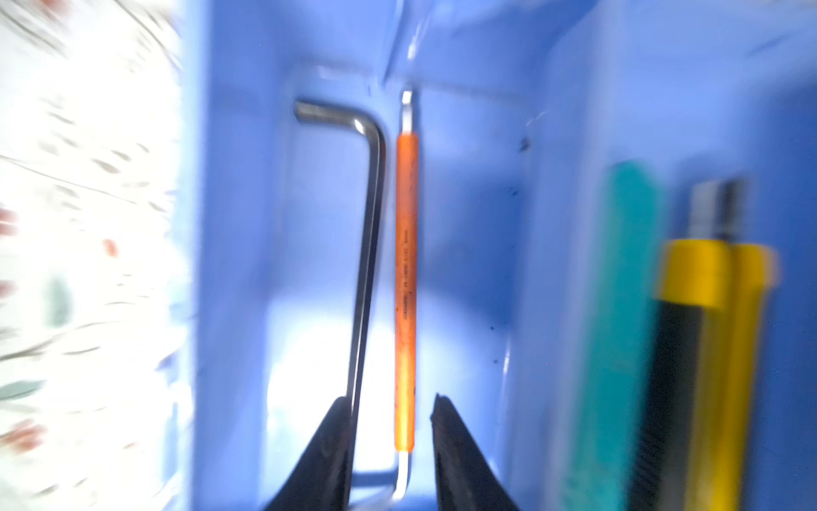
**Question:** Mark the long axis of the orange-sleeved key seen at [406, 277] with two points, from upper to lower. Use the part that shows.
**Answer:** [407, 120] and [403, 451]

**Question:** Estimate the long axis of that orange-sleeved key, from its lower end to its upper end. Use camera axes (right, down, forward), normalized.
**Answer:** [0.01, -1.00, -0.09]

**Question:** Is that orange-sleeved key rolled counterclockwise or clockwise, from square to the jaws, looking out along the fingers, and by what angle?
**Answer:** 1 deg clockwise

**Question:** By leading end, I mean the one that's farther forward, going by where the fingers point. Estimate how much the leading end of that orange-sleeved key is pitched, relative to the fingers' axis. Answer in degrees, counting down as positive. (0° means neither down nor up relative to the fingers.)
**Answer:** -68

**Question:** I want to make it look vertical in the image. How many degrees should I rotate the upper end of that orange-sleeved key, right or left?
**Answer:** Turn it 1 deg left

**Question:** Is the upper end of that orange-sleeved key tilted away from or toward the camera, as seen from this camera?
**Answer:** Toward the camera

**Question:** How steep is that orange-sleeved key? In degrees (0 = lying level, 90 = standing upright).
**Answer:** 1 deg

